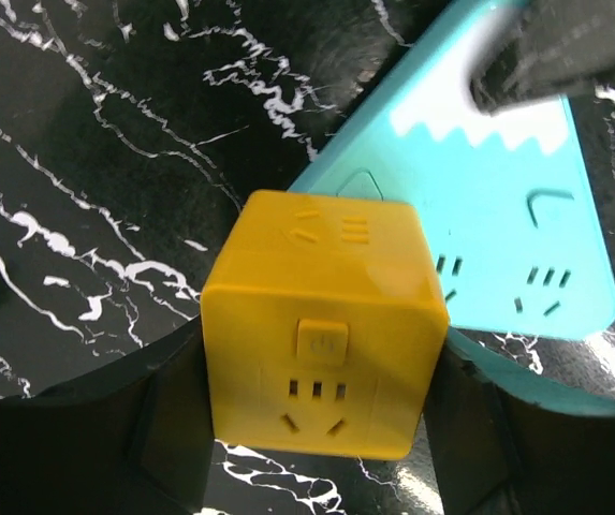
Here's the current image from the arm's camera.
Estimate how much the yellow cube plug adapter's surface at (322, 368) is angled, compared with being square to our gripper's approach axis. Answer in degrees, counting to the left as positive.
1
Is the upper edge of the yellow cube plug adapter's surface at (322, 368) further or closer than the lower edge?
Closer.
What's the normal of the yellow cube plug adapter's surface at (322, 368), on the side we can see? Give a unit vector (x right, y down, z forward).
[-0.07, 0.45, -0.89]
